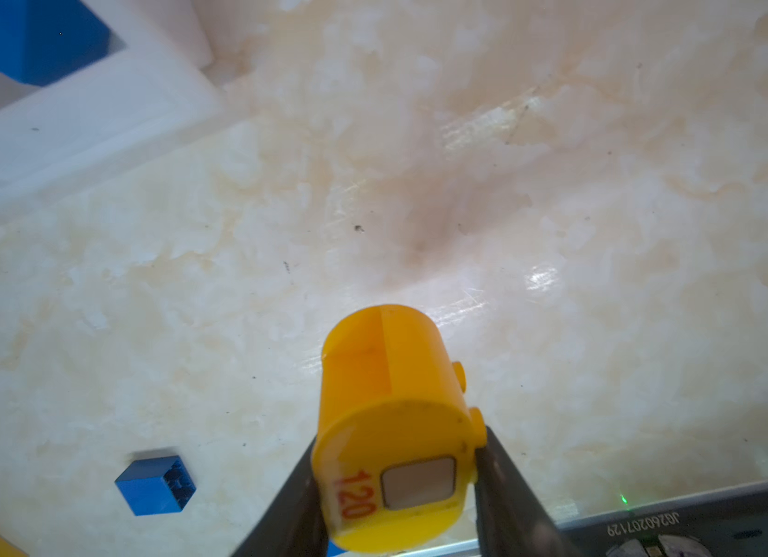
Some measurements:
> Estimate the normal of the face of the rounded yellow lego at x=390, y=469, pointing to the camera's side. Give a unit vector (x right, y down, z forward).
[0.08, 0.41, -0.91]
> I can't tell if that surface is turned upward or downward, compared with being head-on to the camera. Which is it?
Down.
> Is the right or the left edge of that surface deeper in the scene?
Right.
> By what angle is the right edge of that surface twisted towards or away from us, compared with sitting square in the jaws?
Away by 7°.
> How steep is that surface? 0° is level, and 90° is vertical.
12°.
